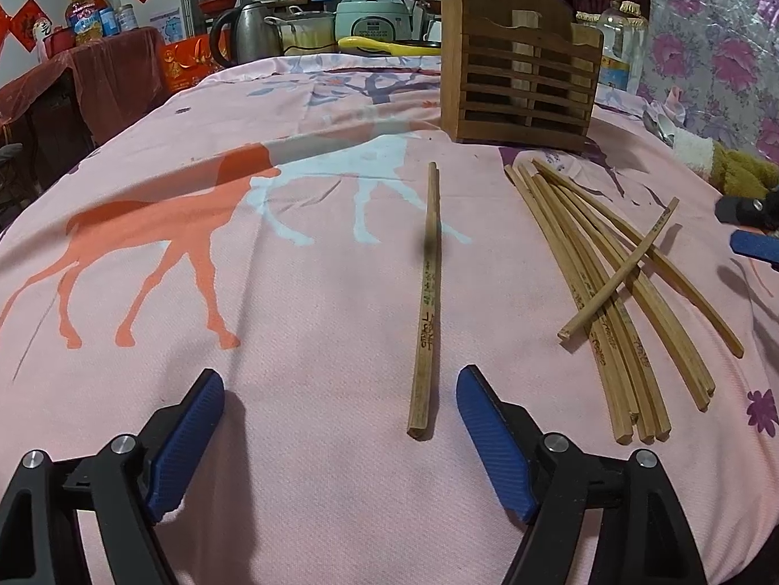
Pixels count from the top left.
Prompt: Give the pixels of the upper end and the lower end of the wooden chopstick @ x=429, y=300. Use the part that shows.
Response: x=433, y=162 and x=416, y=438

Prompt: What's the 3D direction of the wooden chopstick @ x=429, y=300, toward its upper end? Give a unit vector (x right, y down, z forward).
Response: x=0.12, y=-0.70, z=0.70

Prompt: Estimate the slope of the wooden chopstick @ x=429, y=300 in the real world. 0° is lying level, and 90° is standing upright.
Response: 1°

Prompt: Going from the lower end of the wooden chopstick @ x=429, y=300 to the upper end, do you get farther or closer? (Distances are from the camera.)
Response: farther

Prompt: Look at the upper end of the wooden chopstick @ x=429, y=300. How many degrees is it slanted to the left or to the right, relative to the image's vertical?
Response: 4° to the right

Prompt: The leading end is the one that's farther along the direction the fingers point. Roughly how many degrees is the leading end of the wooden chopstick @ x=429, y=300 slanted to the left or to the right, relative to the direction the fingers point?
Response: 15° to the right

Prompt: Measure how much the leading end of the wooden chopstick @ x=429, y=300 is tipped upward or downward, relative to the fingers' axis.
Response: 29° upward

